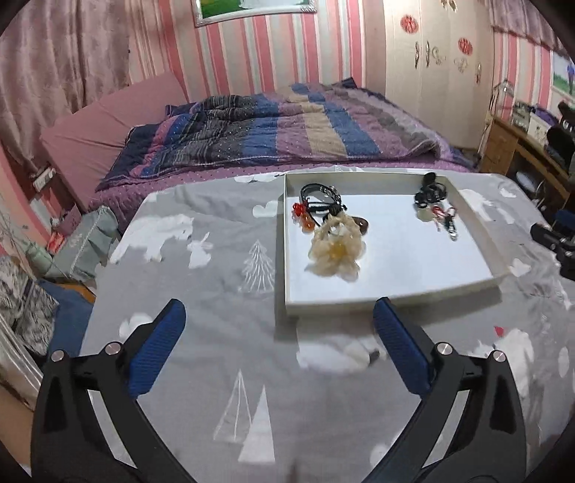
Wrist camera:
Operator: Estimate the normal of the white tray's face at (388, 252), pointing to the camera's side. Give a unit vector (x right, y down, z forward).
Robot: x=-0.05, y=-0.66, z=-0.75
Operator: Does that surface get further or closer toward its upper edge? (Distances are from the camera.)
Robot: Further
